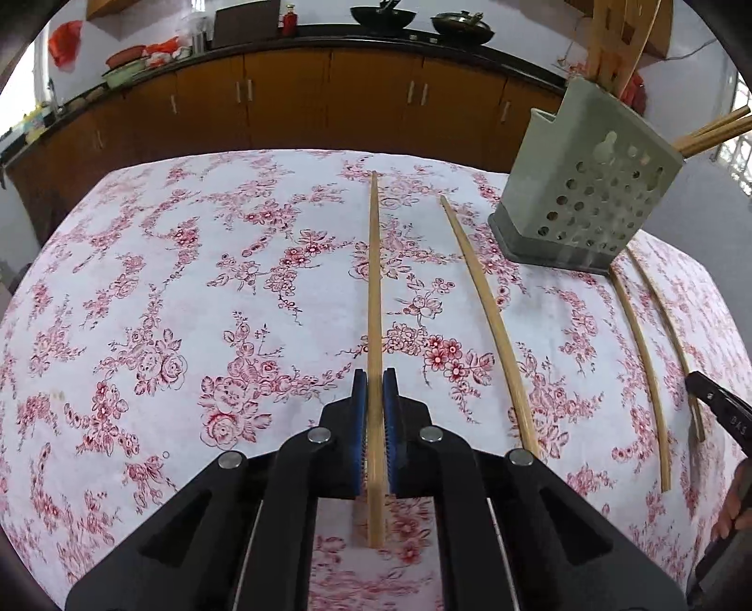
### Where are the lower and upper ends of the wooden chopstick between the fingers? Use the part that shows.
(376, 547) and (373, 171)

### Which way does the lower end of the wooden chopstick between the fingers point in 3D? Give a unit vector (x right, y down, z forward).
(0.01, 0.79, -0.62)

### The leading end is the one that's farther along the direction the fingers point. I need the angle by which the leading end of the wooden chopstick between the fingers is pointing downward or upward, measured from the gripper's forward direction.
37° upward

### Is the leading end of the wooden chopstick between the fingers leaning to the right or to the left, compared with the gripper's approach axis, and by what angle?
0°

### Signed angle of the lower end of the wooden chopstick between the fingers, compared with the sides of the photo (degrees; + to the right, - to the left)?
0

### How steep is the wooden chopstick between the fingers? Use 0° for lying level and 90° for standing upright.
1°

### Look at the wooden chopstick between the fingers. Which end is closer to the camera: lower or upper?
the lower end

